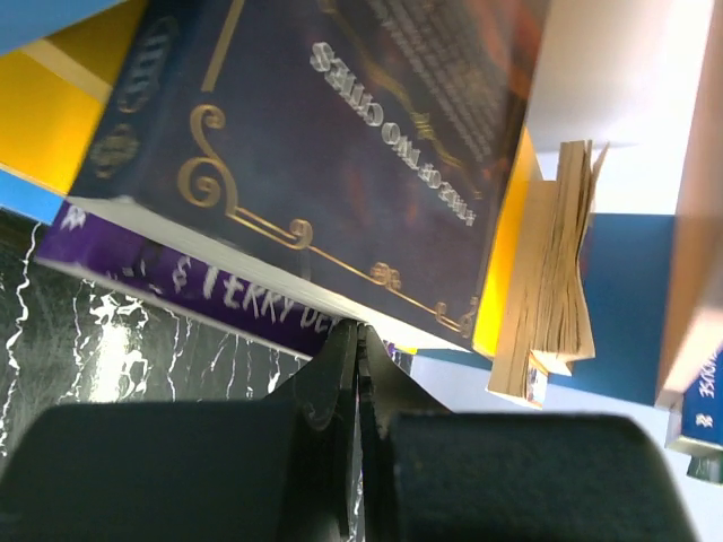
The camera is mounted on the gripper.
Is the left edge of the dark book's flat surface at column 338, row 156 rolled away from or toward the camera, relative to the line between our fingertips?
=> Toward.
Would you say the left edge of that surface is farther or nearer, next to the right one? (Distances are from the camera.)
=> Nearer.
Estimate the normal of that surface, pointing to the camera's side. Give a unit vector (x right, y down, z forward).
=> (0.76, 0.09, -0.64)
